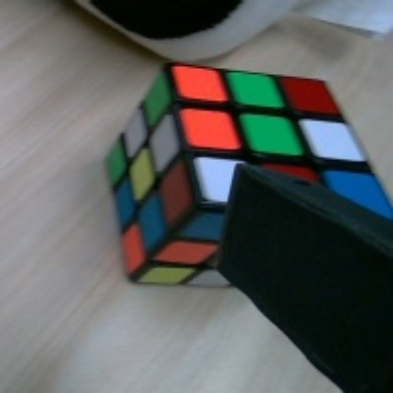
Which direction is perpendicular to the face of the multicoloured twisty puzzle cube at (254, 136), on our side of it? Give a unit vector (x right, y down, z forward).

(0.44, -0.48, -0.76)

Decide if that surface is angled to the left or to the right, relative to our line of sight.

right

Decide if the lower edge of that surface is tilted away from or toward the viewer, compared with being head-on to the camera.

toward

